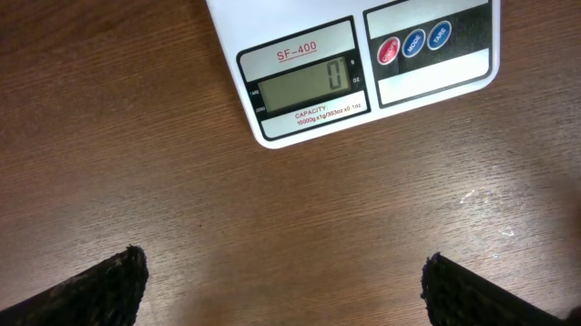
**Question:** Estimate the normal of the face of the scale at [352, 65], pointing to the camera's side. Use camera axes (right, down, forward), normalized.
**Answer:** x=0.03, y=0.40, z=-0.92

